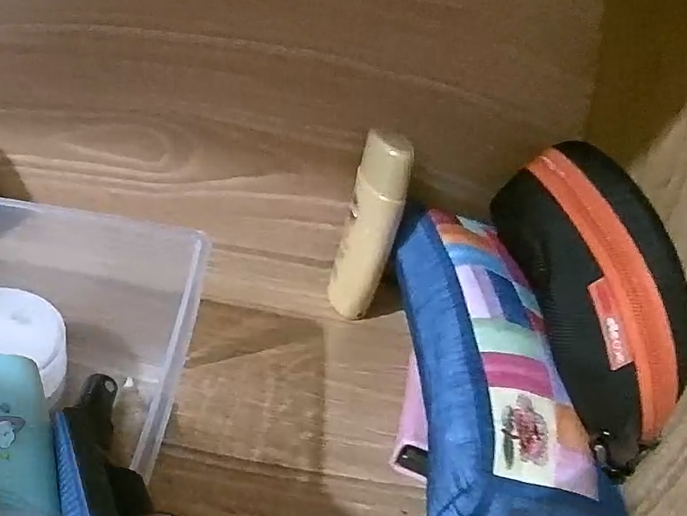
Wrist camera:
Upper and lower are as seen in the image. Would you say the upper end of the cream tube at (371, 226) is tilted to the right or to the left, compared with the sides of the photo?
right
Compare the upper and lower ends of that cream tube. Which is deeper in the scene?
lower
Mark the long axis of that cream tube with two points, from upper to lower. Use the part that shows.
(393, 133) and (342, 317)
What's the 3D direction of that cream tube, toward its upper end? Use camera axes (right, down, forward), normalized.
[0.26, -0.81, -0.52]
